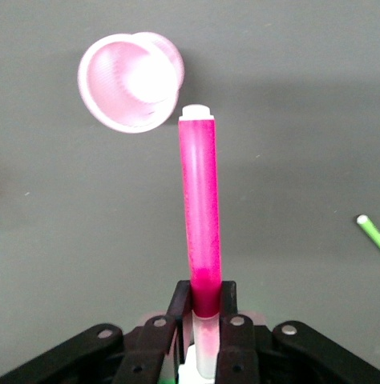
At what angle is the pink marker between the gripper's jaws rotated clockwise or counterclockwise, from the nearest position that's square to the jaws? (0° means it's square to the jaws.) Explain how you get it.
Ends: lower (210, 377); upper (196, 104)
Axis, upper to lower (right, down, forward): [0.06, 0.98, 0.19]
Fingers: [0.12, -0.08, 0.99]
Result: 1 degree CCW

